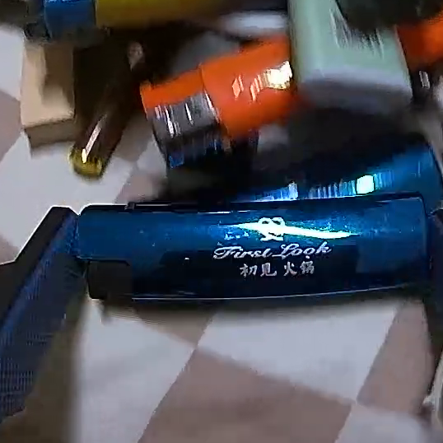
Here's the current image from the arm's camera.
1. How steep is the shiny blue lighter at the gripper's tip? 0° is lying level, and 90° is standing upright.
3°
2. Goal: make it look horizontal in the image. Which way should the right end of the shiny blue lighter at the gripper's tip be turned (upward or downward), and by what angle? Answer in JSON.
{"turn": "down", "degrees": 2}
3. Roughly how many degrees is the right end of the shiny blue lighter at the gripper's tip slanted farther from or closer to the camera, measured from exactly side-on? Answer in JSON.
{"direction": "closer", "degrees": 1}
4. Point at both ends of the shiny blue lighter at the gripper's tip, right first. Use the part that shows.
(428, 238) and (76, 252)
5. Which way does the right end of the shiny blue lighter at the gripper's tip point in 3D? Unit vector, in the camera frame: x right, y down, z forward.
[1.00, -0.03, -0.07]
